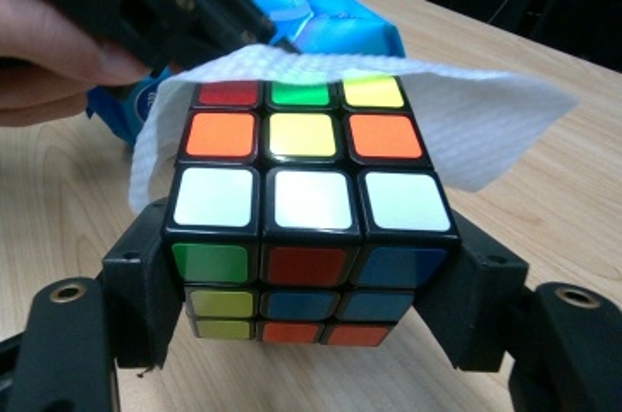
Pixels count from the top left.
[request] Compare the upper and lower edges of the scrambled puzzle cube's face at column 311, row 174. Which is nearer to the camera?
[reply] Lower
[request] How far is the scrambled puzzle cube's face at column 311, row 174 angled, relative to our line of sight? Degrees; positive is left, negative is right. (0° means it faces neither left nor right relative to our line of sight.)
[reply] -9
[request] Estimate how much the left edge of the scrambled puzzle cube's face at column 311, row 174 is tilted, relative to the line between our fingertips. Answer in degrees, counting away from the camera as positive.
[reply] 0
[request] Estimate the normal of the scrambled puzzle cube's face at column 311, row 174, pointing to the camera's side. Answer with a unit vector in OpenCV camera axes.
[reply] (0.13, -0.53, -0.84)
